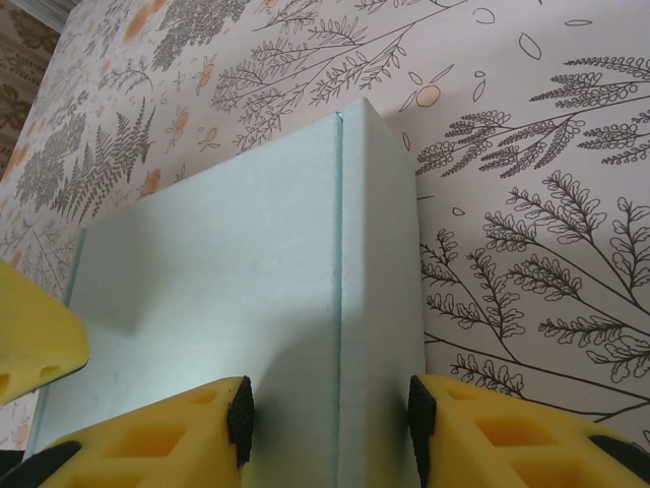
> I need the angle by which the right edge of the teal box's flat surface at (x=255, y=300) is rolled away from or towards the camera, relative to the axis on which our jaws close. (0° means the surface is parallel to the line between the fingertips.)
towards by 33°
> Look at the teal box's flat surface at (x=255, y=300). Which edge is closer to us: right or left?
right
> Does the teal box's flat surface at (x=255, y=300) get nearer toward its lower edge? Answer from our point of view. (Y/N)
Y
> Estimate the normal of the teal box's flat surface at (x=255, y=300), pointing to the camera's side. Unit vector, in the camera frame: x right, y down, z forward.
[-0.56, -0.28, -0.78]
